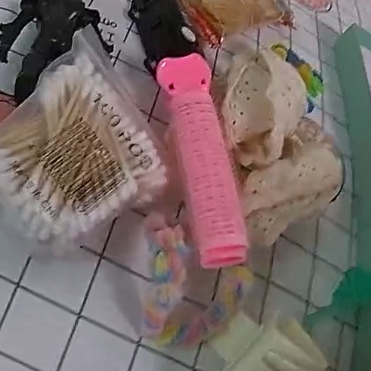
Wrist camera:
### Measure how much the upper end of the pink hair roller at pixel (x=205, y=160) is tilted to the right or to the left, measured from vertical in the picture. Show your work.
Ends: upper (x=177, y=55); lower (x=226, y=266)
Result: 13 degrees left

